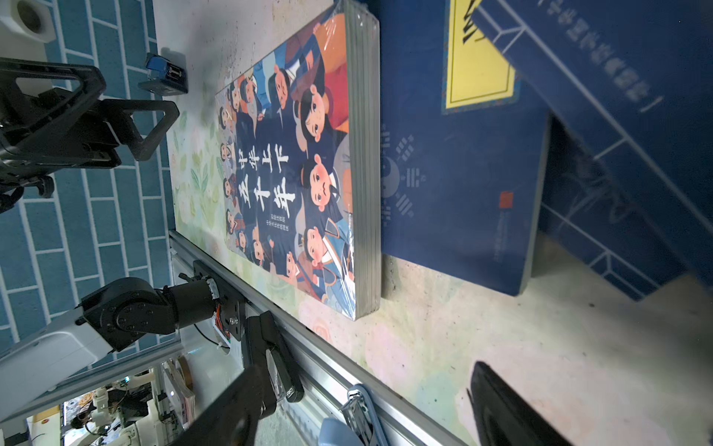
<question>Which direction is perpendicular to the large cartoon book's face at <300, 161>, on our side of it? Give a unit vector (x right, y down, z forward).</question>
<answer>[-0.72, 0.15, -0.68]</answer>
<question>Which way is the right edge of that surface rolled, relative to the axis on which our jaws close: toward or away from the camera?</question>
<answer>Toward.</answer>
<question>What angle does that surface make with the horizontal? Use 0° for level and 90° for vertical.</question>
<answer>5 deg.</answer>
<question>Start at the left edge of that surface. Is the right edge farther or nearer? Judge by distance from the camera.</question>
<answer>Nearer.</answer>
